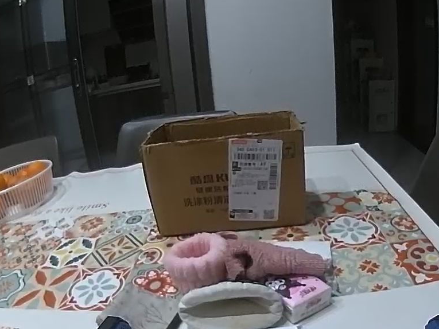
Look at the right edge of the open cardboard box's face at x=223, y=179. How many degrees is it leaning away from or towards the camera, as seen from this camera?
5 degrees towards.

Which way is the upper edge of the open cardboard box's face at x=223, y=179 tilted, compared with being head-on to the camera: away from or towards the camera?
Towards.

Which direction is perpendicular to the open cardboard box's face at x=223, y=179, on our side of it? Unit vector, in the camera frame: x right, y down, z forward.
(-0.09, 0.34, -0.94)

